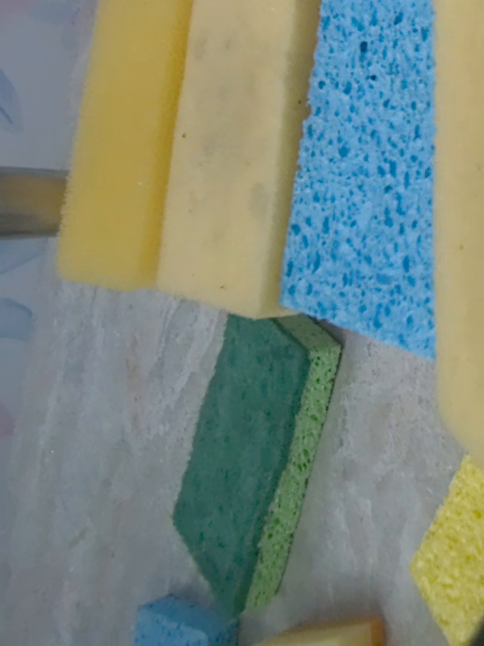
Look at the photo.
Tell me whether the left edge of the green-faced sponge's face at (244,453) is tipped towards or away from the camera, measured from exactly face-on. away from the camera
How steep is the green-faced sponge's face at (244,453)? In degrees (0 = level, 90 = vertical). 1 deg
